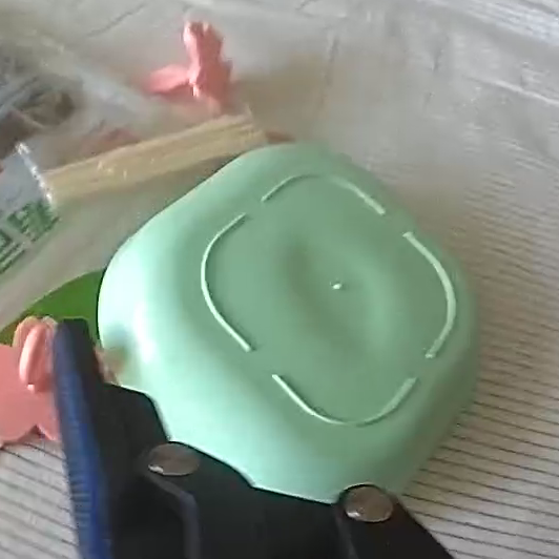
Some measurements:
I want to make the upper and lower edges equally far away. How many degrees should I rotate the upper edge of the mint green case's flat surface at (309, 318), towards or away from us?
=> turn it towards us by 28 deg
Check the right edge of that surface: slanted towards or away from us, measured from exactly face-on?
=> away
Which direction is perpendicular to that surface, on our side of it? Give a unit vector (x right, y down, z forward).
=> x=0.31, y=-0.49, z=-0.82
